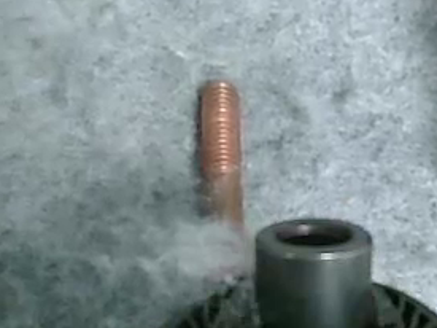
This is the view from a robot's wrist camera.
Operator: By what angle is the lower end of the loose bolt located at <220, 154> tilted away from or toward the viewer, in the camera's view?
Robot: 24 deg toward the viewer
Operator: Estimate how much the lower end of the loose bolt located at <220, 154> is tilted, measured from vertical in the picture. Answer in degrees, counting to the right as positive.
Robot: 3
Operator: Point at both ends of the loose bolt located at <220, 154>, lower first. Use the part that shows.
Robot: <224, 227> and <216, 80>
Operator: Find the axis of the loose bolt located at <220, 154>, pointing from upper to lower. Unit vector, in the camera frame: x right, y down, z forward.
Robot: x=0.05, y=0.92, z=-0.39
